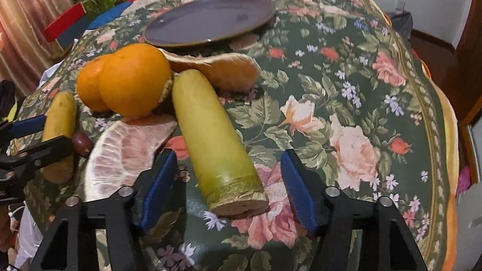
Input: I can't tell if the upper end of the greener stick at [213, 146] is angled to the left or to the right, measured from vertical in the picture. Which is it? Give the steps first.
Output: Ends: upper [184, 70]; lower [245, 219]
Result: to the left
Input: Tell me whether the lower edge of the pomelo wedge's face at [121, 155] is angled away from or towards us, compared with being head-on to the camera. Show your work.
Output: Normal (right, down, forward): x=0.35, y=-0.62, z=-0.70
Result: towards us
